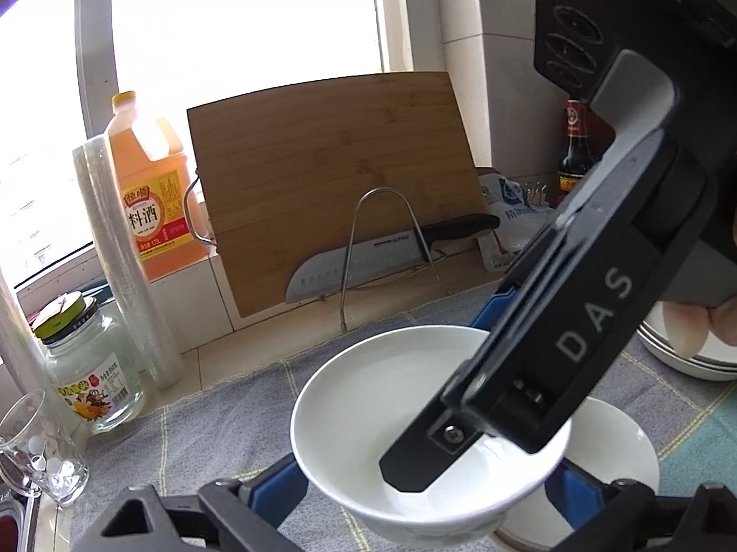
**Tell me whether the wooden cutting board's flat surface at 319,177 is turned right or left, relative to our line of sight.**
Right.

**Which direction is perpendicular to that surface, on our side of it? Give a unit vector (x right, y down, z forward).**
(0.37, -0.01, -0.93)

